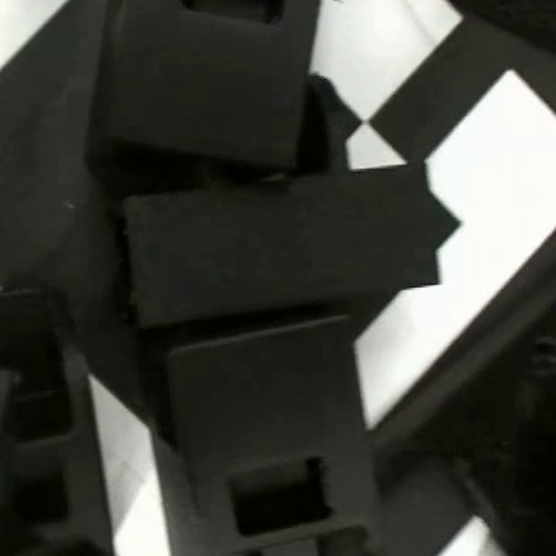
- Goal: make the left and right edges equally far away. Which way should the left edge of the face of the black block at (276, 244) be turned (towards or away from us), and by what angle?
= turn it 19 degrees away from us
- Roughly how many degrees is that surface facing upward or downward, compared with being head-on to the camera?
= 2 degrees upward
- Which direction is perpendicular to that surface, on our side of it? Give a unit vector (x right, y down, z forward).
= [0.33, 0.00, -0.94]
